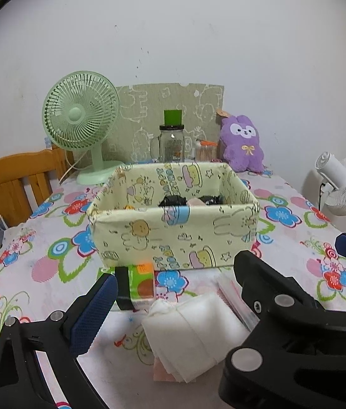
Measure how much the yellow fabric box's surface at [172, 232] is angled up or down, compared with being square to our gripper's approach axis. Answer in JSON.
{"direction": "down", "degrees": 21}
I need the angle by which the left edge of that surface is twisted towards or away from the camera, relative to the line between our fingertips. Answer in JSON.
{"direction": "towards", "degrees": 8}
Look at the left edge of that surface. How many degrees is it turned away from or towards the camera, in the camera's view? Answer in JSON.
{"direction": "towards", "degrees": 4}
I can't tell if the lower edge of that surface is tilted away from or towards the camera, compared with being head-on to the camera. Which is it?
away
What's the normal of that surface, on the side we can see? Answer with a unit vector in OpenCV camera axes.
x=0.05, y=0.52, z=-0.85
